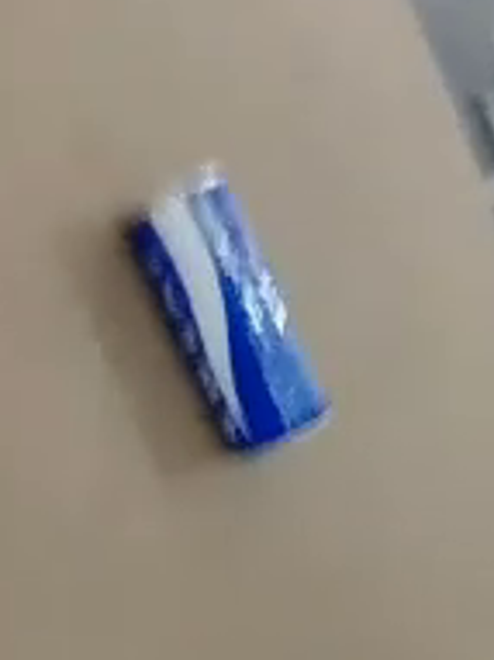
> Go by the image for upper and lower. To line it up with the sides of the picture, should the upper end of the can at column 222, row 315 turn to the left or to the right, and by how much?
turn it 23 degrees right
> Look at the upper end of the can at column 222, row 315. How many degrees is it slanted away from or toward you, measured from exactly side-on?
3 degrees toward
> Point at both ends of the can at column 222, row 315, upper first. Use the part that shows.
column 167, row 186 and column 277, row 443
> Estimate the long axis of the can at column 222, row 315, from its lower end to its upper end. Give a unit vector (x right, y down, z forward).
x=-0.39, y=-0.92, z=-0.07
